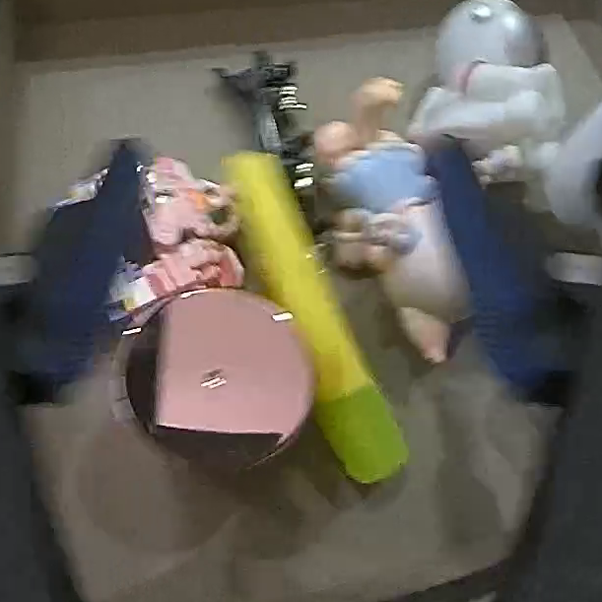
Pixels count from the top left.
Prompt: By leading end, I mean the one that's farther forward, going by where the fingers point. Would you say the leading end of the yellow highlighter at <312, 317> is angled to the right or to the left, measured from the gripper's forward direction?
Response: Left

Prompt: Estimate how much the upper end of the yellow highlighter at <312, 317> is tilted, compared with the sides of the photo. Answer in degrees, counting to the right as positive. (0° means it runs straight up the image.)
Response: -24

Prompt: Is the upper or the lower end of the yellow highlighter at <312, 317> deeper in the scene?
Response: Upper

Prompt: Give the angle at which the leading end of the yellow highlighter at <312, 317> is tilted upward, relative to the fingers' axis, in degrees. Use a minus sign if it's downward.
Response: 31

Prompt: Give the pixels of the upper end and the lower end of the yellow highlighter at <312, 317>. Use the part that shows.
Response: <243, 151> and <386, 478>

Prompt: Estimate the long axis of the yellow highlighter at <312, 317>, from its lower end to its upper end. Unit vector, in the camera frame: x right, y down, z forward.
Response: x=-0.37, y=-0.90, z=0.22

